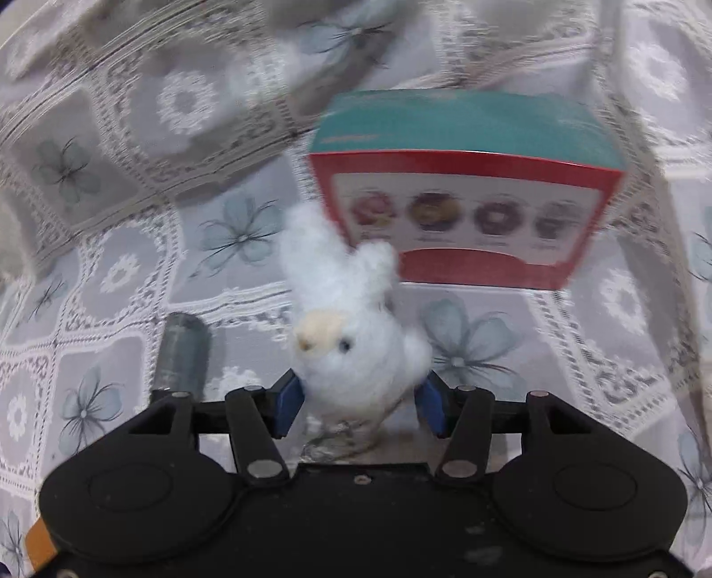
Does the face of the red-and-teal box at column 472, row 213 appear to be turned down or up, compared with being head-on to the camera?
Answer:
down
